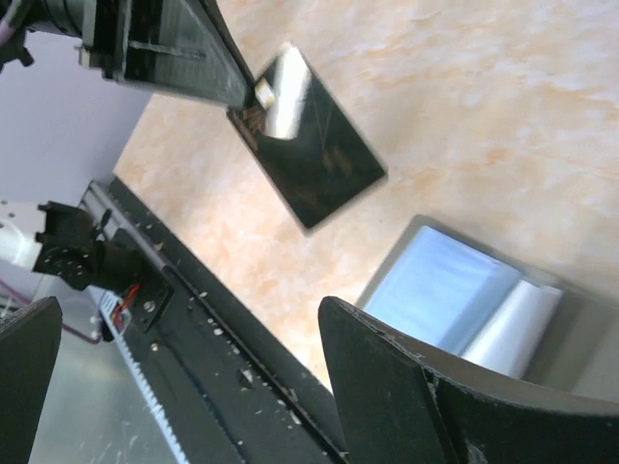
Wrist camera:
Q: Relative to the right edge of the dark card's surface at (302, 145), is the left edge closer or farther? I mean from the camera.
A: farther
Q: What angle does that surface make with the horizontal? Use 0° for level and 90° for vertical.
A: 30 degrees
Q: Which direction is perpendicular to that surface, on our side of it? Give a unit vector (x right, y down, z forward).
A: [-0.37, 0.12, -0.92]
